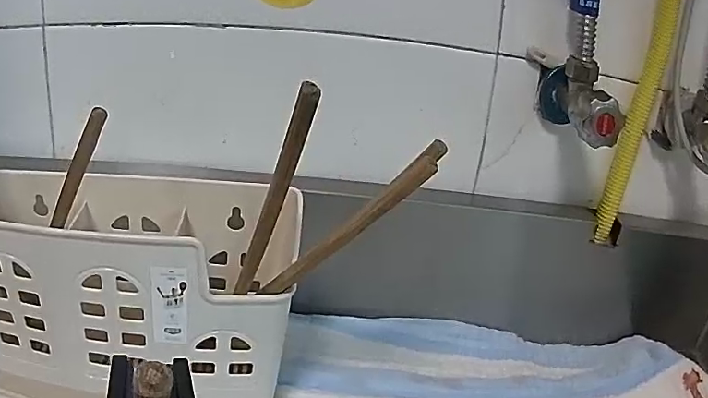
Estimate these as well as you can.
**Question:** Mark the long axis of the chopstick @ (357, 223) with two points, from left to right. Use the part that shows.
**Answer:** (263, 296) and (448, 148)

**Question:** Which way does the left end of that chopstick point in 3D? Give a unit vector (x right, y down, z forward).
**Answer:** x=-0.61, y=0.51, z=0.60

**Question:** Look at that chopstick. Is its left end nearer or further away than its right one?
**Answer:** Further away.

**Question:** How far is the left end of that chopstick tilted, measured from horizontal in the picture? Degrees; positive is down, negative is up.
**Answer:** 39

